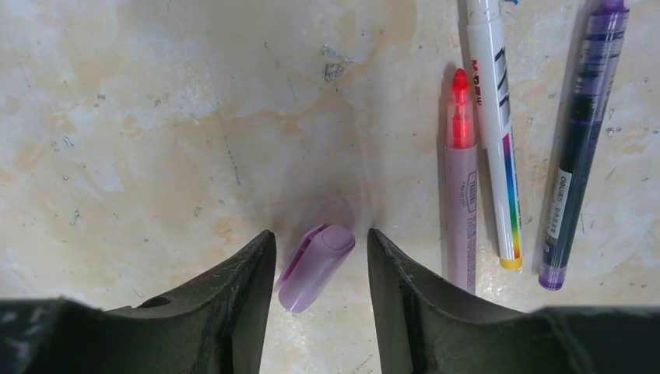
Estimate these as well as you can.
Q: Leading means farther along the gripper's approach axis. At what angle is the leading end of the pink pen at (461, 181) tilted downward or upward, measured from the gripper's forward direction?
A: 68 deg up
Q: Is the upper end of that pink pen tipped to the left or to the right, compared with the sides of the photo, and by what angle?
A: 1 deg left
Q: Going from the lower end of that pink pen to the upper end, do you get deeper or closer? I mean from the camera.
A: Closer
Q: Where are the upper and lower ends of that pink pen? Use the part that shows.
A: (458, 68) and (463, 292)
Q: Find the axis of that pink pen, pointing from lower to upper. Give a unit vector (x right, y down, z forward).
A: x=-0.20, y=-0.87, z=-0.45
